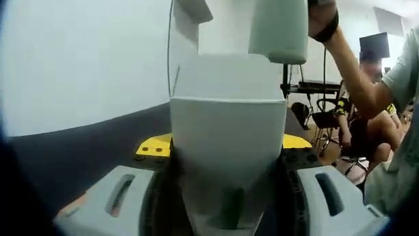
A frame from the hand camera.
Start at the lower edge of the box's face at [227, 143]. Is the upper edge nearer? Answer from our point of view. Yep
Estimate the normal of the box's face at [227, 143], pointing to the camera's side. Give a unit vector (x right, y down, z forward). [-0.18, 0.29, -0.94]
